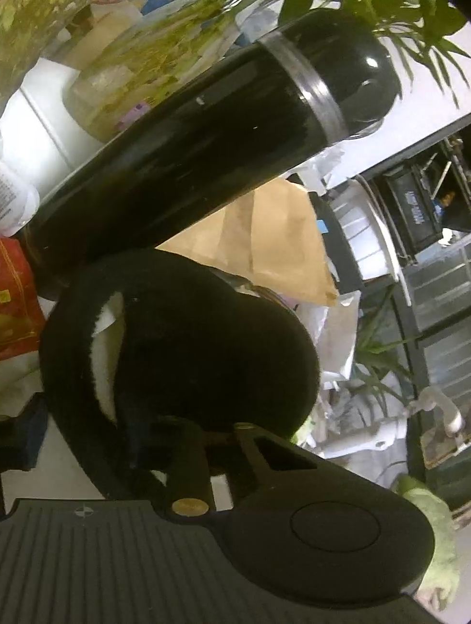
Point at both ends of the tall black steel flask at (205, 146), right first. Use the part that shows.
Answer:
(387, 52) and (26, 264)
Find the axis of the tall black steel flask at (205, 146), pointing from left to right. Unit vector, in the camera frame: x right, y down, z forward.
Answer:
[0.90, -0.34, -0.28]
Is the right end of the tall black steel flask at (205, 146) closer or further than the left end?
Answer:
Closer
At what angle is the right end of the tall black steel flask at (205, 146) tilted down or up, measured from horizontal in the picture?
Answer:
Up by 30 deg
